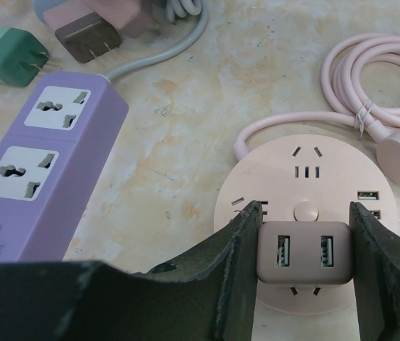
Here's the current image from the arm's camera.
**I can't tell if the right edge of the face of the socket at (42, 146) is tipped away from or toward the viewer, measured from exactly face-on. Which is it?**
toward the viewer

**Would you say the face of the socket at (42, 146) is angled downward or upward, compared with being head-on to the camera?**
upward

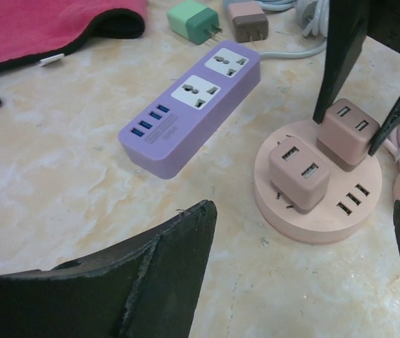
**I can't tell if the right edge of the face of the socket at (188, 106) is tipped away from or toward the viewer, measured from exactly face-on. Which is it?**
toward the viewer

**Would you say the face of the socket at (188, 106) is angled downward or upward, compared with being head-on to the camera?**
upward

